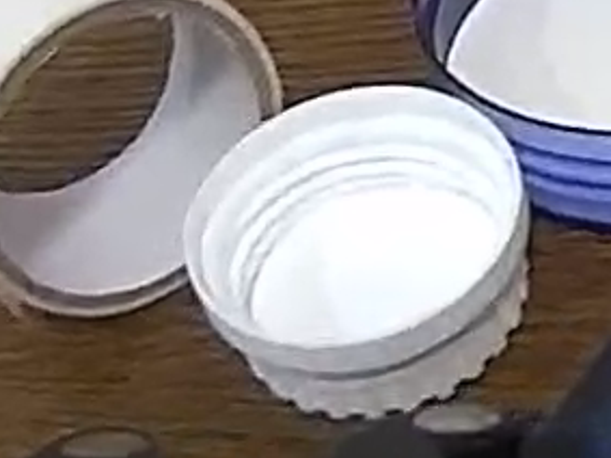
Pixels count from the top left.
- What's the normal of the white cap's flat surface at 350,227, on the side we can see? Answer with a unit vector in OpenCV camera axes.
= x=-0.25, y=-0.62, z=-0.75
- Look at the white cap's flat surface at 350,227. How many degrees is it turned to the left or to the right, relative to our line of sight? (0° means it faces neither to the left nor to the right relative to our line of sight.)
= left by 17 deg
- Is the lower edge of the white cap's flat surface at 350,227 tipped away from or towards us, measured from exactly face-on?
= towards
